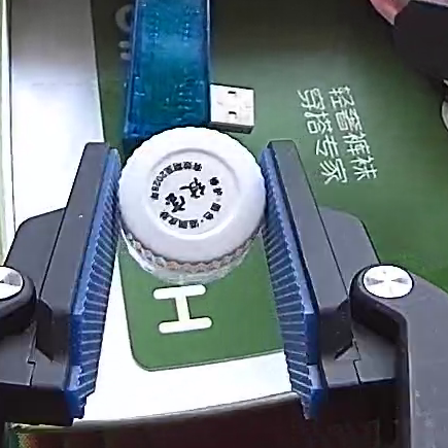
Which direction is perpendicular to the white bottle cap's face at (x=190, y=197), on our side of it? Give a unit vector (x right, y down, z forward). x=0.11, y=-0.17, z=-0.98
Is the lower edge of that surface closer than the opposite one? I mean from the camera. Yes.
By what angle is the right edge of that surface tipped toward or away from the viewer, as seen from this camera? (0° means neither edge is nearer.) 4 degrees away.
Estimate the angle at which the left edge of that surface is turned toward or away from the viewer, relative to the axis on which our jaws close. 2 degrees toward.
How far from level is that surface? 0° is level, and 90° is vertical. 11 degrees.
